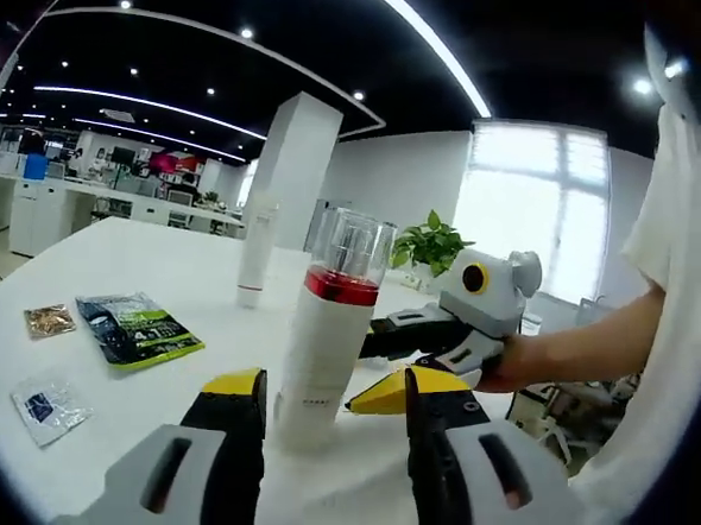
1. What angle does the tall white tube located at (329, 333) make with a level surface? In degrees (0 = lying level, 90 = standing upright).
87 deg
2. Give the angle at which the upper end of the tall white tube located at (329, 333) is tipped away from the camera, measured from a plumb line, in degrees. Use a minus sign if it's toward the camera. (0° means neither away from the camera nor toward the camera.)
3
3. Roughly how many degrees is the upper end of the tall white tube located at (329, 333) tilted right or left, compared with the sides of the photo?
17 deg right
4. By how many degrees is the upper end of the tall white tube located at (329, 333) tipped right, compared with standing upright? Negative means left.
0
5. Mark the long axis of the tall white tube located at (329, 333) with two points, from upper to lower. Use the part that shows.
(364, 214) and (290, 449)
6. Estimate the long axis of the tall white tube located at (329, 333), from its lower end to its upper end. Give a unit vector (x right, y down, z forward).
[0.28, -0.96, -0.06]
